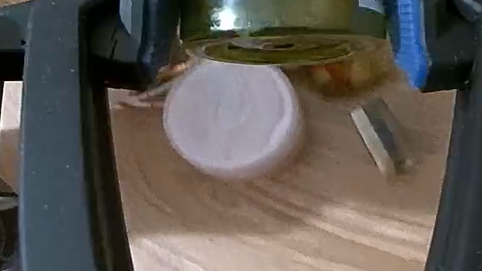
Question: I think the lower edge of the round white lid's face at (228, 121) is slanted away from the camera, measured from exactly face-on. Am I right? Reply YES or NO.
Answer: NO

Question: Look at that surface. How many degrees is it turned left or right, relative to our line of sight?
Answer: 17° left

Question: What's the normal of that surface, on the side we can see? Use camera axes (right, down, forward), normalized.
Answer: x=-0.26, y=-0.29, z=-0.92

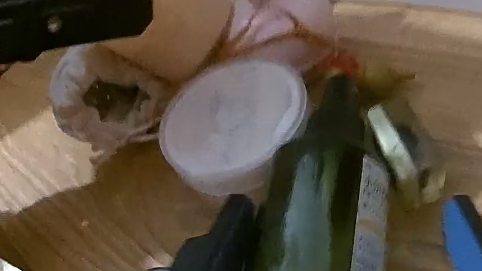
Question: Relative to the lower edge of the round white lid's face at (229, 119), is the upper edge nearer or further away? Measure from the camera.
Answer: further away

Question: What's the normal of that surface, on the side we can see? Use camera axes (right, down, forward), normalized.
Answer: x=-0.36, y=-0.61, z=-0.70

